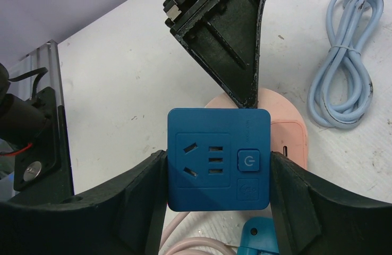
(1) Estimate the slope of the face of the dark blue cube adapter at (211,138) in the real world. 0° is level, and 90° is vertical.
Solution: 35 deg
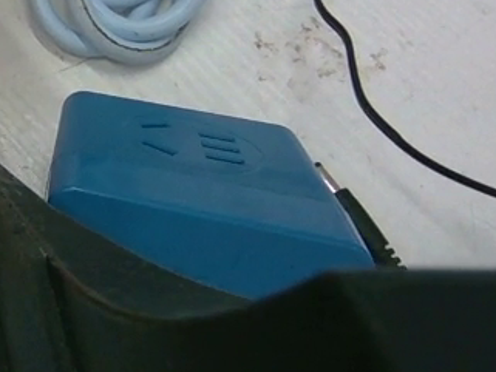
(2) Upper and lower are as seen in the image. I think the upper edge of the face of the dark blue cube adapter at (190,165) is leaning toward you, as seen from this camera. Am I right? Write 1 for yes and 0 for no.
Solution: 0
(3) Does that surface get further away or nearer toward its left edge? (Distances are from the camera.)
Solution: Nearer
